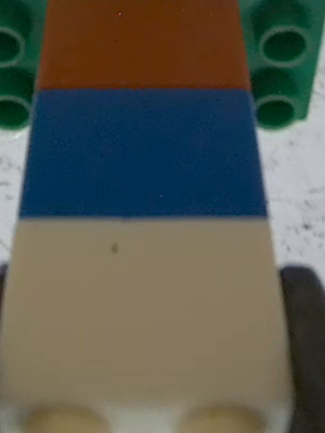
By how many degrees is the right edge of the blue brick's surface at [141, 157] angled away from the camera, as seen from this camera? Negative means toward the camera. 0
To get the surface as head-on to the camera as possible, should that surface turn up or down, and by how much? turn it 39 deg down
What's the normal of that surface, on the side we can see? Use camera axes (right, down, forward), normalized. (0.02, -0.58, -0.81)
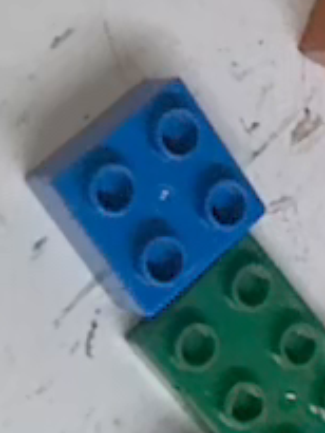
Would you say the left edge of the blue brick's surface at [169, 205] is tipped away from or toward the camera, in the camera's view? toward the camera
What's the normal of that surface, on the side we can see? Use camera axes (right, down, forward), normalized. (0.31, 0.07, -0.95)
